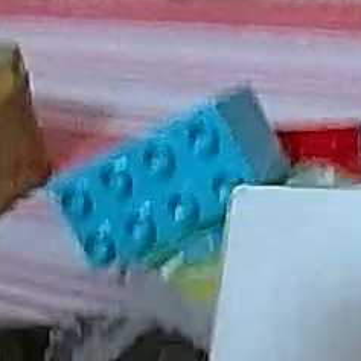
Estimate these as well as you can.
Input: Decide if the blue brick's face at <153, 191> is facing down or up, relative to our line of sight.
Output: Down
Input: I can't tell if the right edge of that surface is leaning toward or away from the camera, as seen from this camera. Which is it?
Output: Toward
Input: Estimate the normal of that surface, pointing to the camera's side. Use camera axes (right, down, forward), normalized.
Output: [-0.36, 0.18, -0.91]
